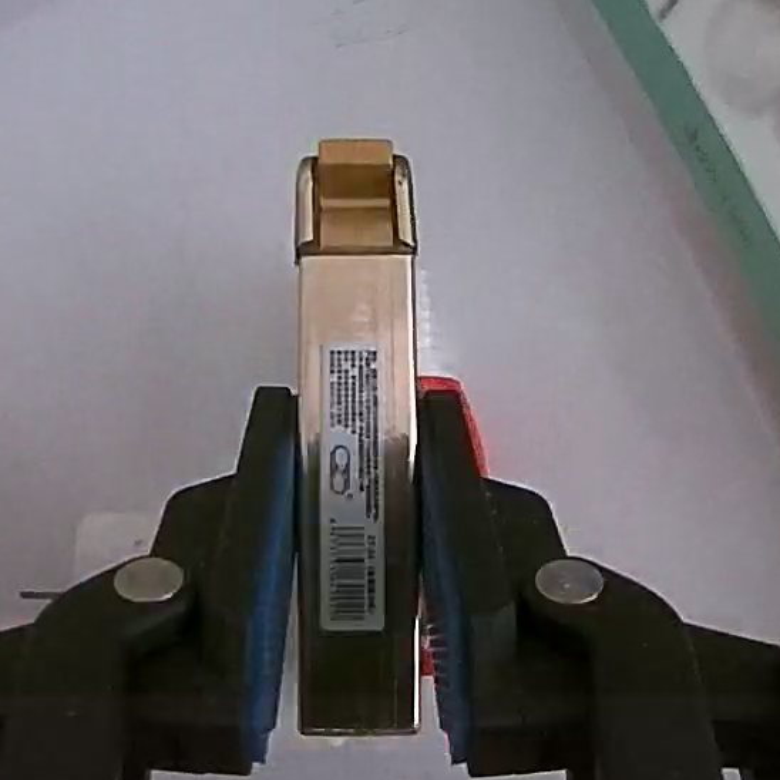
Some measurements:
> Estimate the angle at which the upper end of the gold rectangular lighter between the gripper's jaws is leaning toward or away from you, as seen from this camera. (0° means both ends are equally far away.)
away by 3 degrees
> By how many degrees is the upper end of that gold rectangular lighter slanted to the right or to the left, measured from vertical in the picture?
left by 1 degree
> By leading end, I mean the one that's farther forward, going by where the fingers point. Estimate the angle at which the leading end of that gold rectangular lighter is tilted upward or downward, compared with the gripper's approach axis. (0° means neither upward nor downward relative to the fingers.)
up by 56 degrees
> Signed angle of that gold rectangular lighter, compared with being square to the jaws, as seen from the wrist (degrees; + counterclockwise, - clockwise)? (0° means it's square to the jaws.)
1
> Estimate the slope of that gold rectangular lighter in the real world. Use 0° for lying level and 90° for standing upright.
6 degrees
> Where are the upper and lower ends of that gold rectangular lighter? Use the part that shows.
[351, 139] and [361, 733]
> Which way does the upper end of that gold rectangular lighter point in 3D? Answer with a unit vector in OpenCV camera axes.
(-0.03, -1.00, 0.10)
